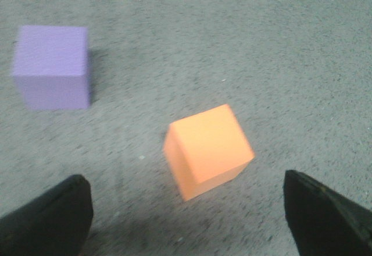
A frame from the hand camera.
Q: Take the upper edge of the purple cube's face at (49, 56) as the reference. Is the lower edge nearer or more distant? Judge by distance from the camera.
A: Nearer.
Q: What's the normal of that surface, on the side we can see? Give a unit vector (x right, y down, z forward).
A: [0.17, -0.47, -0.87]
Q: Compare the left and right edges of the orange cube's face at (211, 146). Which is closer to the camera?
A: Left.
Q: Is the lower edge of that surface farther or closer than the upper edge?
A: Closer.
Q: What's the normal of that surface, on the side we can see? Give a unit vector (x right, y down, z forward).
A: [0.18, -0.45, -0.88]
